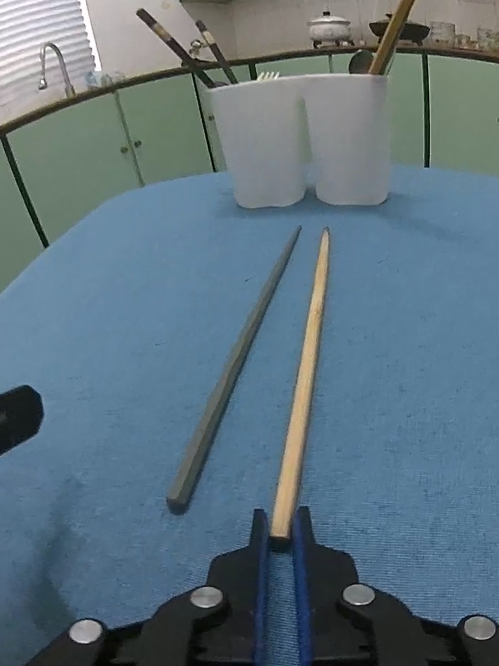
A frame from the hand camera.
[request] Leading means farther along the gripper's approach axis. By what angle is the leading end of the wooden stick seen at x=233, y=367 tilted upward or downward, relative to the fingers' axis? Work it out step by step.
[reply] Ends: upper x=300, y=226; lower x=173, y=512
Axis, lower to upper (right, down, forward): (0.27, -0.61, 0.74)
Fingers: (0.07, -0.04, 1.00)
Result: 36 degrees upward
